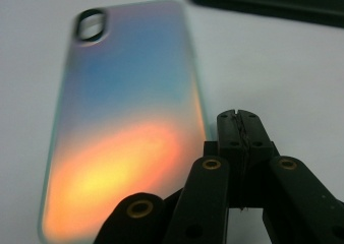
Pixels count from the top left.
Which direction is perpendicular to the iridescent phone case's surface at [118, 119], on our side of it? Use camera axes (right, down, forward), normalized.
[-0.15, -0.47, -0.87]

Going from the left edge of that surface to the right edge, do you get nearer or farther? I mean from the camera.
nearer

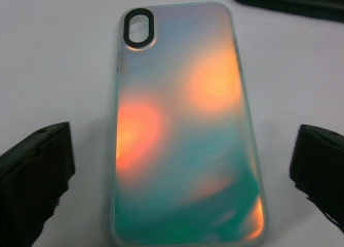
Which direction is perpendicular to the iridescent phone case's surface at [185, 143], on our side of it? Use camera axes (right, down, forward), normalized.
[-0.01, -0.36, -0.93]

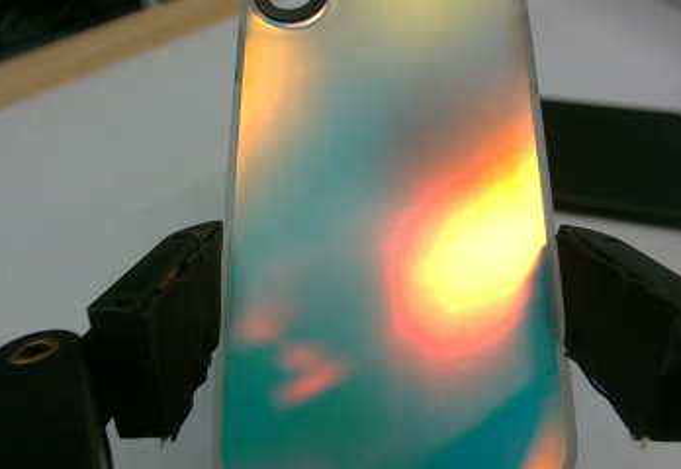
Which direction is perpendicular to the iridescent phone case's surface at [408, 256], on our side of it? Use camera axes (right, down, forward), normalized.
[-0.01, -0.17, -0.98]

